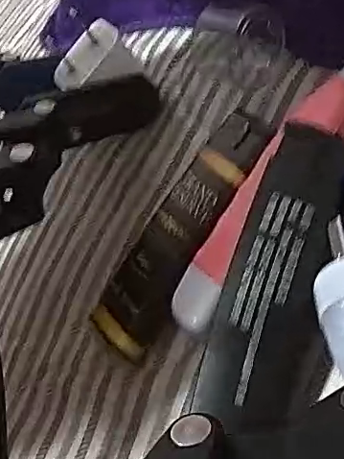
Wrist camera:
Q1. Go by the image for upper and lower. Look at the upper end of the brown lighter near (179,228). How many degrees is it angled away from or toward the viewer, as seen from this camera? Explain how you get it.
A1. Ends: upper (259,113); lower (109,348)
Axis, lower to upper (right, down, forward): [0.59, -0.81, 0.03]
Result: 2° away

